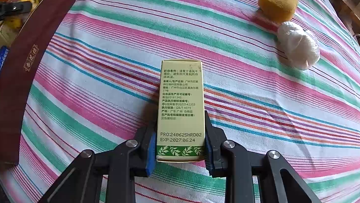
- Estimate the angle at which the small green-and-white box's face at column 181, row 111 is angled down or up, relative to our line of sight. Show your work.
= Normal (right, down, forward): [0.00, -0.28, -0.96]
Result: 12 degrees up
